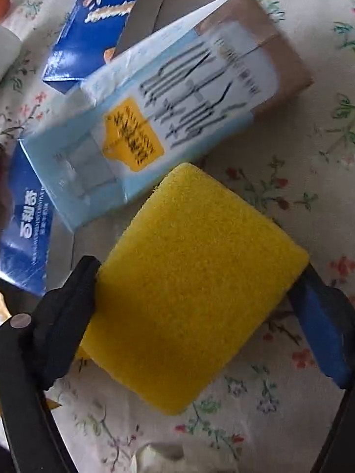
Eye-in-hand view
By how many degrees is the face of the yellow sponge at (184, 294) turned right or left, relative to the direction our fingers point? left by 7°
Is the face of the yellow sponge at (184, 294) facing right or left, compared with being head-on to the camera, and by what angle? left by 8°
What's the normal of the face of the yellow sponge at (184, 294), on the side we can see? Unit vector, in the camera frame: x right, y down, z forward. [-0.16, -0.04, -0.99]
